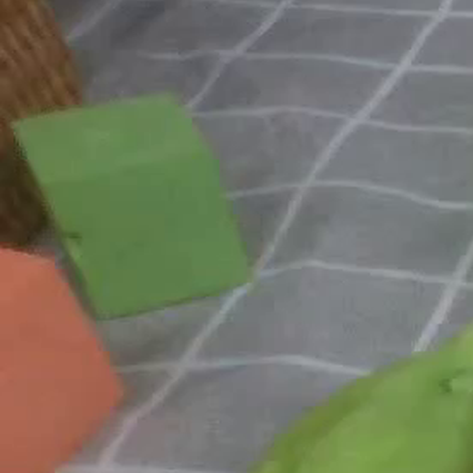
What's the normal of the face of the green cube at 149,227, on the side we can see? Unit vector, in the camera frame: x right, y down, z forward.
(0.24, 0.43, -0.87)
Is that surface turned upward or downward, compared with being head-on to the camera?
downward
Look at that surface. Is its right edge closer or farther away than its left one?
farther away
